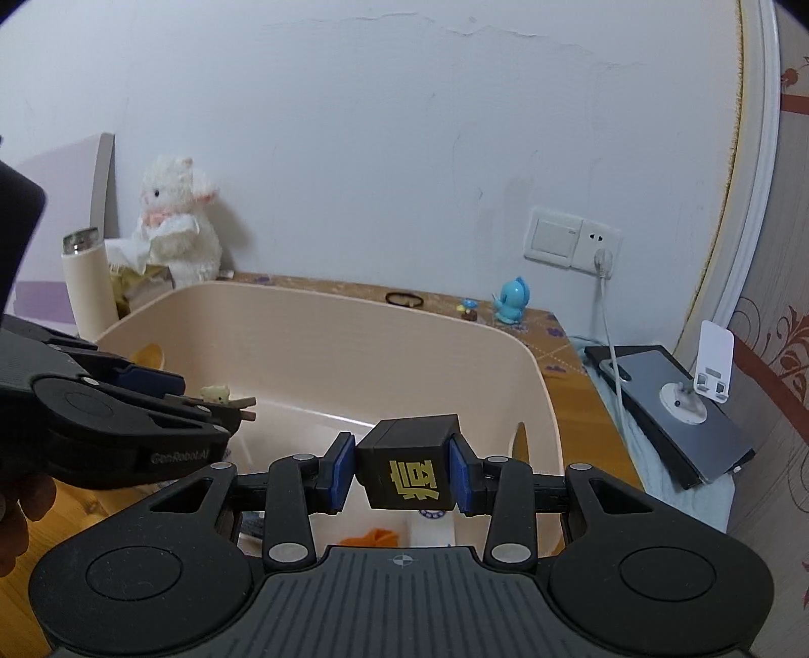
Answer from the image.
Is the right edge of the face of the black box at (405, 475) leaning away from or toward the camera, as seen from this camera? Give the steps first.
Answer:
Normal (right, down, forward): x=-0.23, y=0.21, z=-0.95
Result: Toward.
